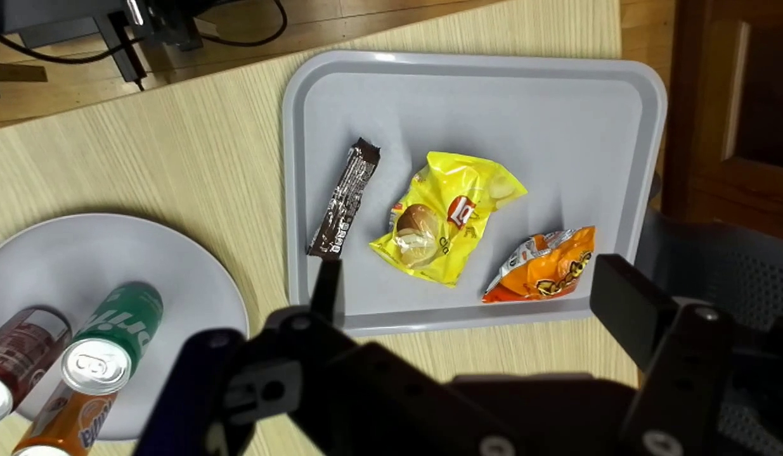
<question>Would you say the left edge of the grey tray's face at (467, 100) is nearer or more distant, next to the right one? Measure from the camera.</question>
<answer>nearer</answer>
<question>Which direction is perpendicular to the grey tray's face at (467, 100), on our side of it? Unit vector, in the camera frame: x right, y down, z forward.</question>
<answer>x=0.22, y=0.32, z=-0.92</answer>
